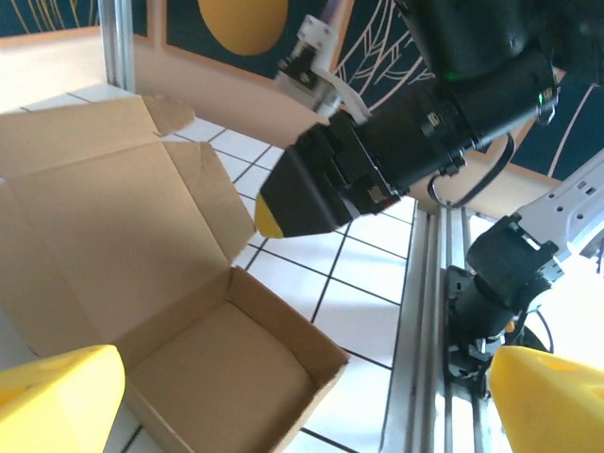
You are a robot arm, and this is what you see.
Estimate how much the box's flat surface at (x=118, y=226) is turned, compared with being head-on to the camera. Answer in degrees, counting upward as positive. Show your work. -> Normal (right, down, forward): [0.67, -0.29, -0.69]
Result: 18
